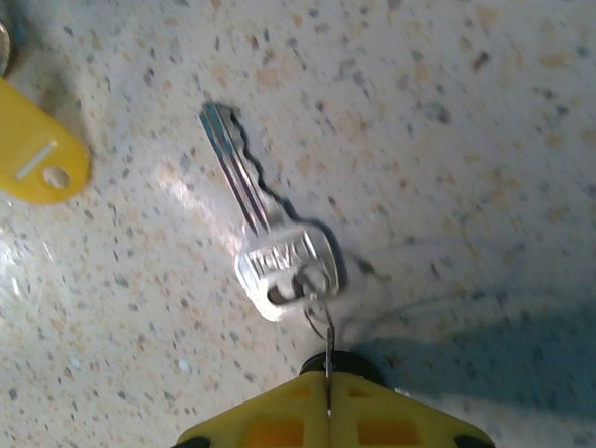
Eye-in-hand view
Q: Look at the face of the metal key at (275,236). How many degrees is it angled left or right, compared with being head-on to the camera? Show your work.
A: Normal (right, down, forward): [-0.31, 0.19, -0.93]
Result: 22 degrees left.
